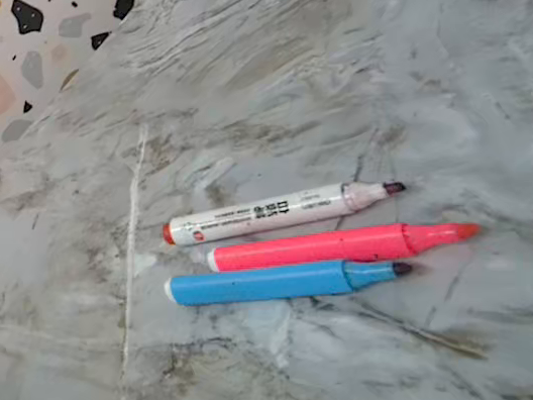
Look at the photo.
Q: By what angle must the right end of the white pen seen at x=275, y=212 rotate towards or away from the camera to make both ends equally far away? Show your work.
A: Ends: right x=404, y=186; left x=163, y=235
Axis, left to right (right, down, forward): [0.88, -0.24, -0.41]
Result: Turn it 24° away from the camera.
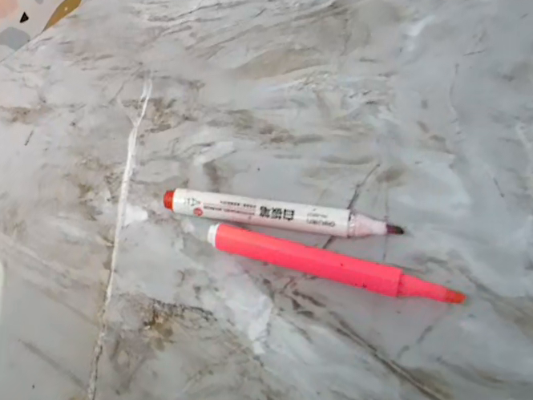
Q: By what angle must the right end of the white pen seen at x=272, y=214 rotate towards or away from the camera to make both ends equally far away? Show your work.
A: Ends: right x=404, y=232; left x=163, y=199
Axis, left to right (right, down, forward): [0.98, 0.11, -0.15]
Result: Turn it 8° away from the camera.
